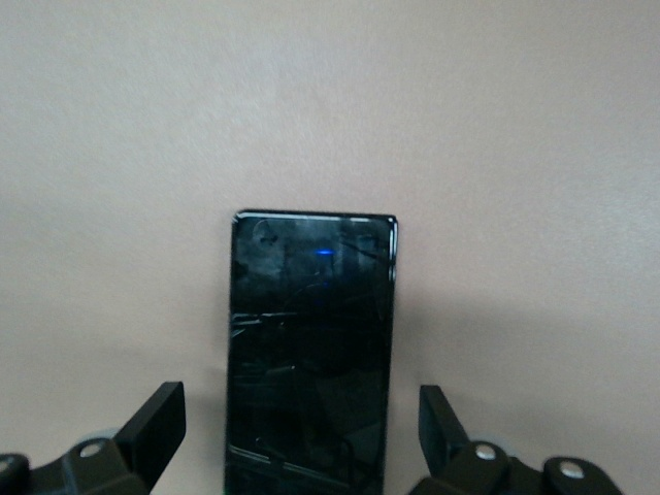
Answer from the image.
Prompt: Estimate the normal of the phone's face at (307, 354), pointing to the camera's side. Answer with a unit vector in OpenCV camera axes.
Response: [-0.02, 0.05, -1.00]

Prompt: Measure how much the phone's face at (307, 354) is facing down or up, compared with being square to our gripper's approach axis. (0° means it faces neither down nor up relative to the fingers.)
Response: 4 deg up

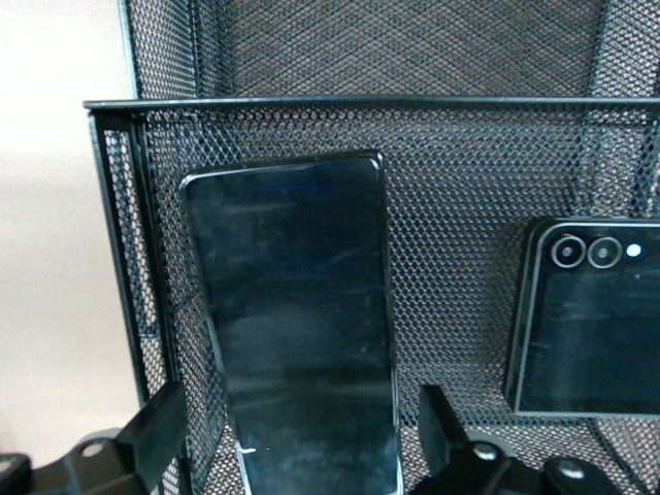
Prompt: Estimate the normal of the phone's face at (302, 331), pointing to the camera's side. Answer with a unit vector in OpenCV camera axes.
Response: [-0.01, 0.28, -0.96]

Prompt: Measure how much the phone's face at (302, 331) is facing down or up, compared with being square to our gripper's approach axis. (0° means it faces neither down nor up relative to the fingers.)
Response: 10 deg down

